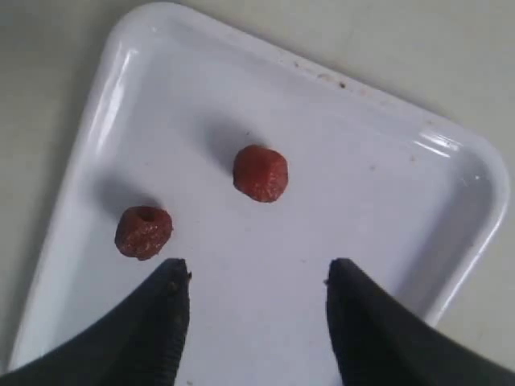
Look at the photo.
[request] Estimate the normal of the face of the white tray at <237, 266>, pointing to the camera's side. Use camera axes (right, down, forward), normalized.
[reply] (-0.19, 0.22, -0.96)
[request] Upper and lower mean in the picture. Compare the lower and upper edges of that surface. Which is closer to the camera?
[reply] Upper.
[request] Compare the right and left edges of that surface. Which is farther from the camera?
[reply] Left.
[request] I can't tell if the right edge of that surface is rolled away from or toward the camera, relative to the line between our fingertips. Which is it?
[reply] Toward.
